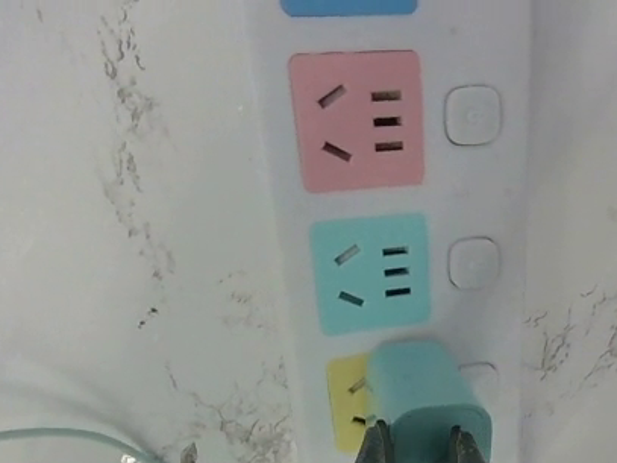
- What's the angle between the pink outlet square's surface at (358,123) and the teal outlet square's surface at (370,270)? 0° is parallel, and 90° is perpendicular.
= 1 degree
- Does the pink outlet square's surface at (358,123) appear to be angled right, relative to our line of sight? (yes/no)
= yes
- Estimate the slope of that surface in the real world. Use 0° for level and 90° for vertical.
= 2 degrees
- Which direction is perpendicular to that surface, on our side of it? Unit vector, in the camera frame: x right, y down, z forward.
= x=0.10, y=0.21, z=-0.97
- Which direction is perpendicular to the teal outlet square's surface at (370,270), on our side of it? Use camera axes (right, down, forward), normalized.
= x=0.09, y=0.20, z=-0.98
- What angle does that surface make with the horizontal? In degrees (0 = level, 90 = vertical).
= 1 degree
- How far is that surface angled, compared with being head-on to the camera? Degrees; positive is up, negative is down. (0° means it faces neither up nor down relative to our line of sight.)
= -15
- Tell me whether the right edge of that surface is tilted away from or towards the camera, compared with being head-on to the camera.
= away
